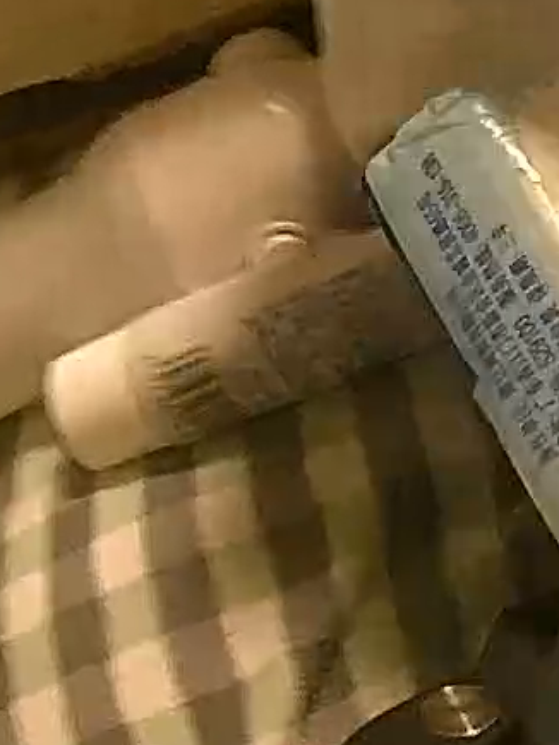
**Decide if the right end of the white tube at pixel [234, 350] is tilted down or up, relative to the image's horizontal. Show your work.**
Ends: right [420, 274]; left [53, 427]
Result: Up

